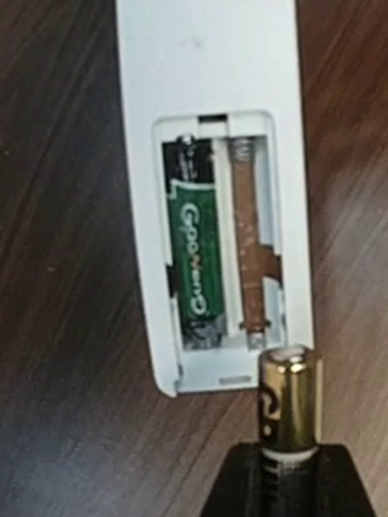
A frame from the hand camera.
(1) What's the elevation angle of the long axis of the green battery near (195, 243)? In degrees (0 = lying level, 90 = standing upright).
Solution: 18 deg.
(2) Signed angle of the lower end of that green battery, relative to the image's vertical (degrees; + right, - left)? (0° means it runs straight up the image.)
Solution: 4
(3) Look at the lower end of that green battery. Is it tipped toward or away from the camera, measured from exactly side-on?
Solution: Away.
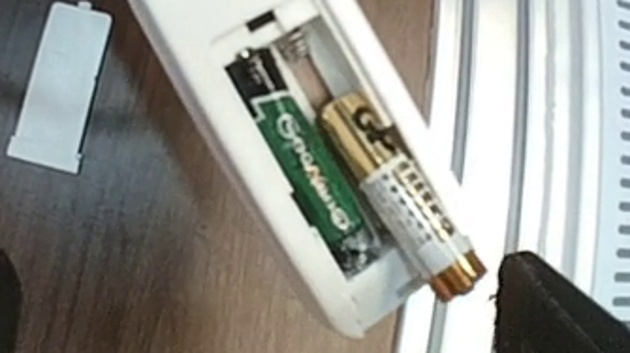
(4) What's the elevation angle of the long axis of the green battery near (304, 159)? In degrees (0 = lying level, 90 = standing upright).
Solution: 9 deg.
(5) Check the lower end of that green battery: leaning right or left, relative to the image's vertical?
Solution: Right.
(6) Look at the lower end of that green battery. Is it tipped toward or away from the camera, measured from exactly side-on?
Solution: Away.
